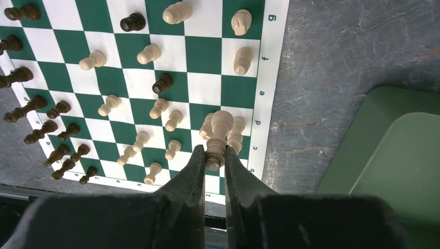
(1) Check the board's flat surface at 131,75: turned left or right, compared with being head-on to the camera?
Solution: Left
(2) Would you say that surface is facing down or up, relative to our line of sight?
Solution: Down
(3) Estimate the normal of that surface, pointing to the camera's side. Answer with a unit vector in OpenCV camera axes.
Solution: [-0.16, 0.53, -0.84]
